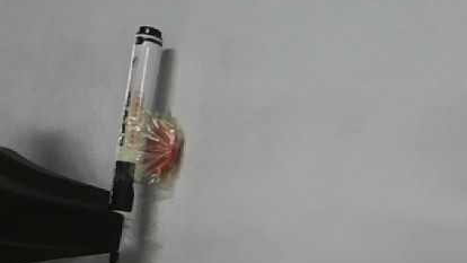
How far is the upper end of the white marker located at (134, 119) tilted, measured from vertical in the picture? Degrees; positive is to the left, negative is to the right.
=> -10
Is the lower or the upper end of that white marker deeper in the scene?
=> Upper.
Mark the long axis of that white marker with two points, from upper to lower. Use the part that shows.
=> (150, 26) and (118, 210)
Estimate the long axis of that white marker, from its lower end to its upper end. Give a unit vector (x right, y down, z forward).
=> [0.14, -0.94, 0.30]
